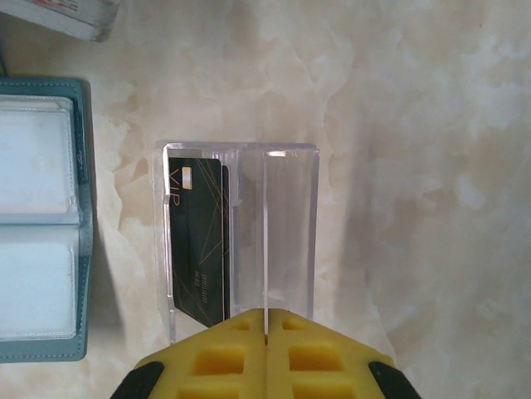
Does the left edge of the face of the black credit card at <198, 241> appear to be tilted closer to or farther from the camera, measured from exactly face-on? Farther from the camera
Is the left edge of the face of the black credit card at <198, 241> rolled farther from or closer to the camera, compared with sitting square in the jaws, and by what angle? Farther from the camera by 44 deg
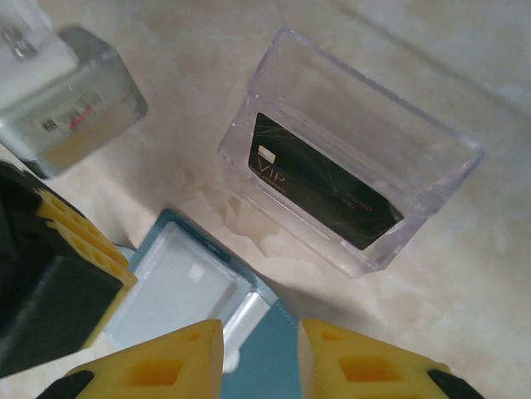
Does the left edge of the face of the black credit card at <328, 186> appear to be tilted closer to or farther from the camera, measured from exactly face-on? Farther from the camera
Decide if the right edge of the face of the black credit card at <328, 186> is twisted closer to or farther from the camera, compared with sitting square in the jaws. Closer to the camera
